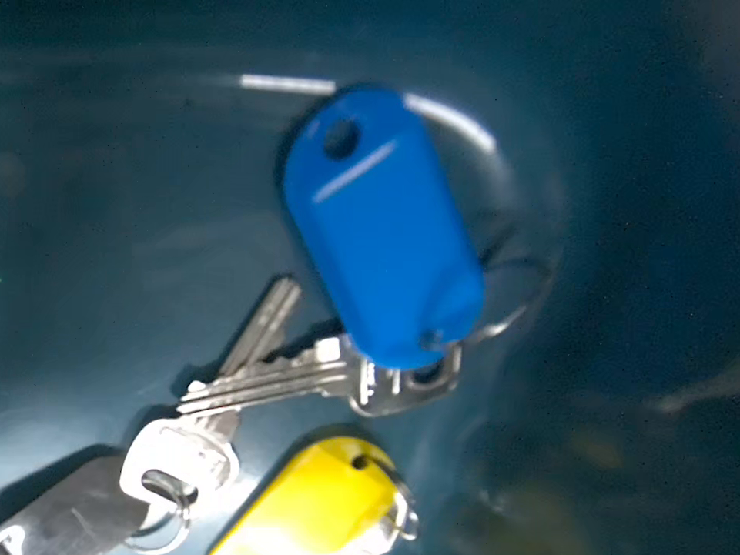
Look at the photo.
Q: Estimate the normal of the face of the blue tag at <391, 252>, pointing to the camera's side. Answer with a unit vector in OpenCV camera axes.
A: (0.29, 0.19, -0.94)
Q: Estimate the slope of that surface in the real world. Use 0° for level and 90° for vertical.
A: 5°.
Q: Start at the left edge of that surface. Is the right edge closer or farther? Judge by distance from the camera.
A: Farther.
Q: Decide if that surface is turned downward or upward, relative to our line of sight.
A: Downward.
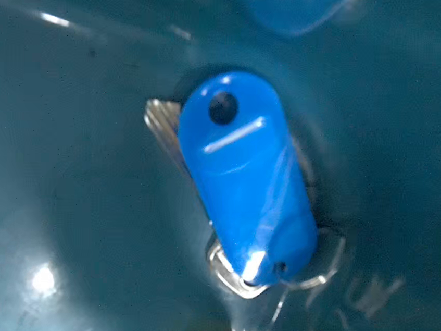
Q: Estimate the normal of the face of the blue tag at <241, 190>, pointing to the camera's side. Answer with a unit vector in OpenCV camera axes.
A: (0.23, 0.37, -0.90)
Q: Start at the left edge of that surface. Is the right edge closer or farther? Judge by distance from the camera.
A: Farther.
